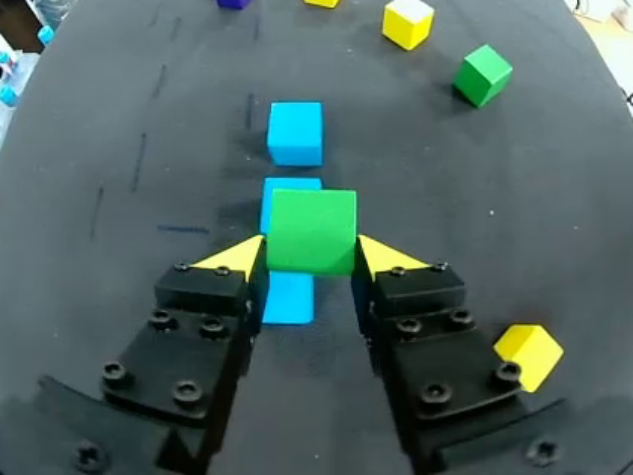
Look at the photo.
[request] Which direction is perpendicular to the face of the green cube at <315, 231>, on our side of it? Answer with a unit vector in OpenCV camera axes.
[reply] [-0.03, -0.18, -0.98]
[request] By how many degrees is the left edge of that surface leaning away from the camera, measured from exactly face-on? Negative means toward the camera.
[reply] 2
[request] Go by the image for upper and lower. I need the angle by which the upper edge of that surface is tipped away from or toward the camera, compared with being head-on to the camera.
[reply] Away from the camera by 11 deg
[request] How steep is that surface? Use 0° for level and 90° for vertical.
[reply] 1 deg
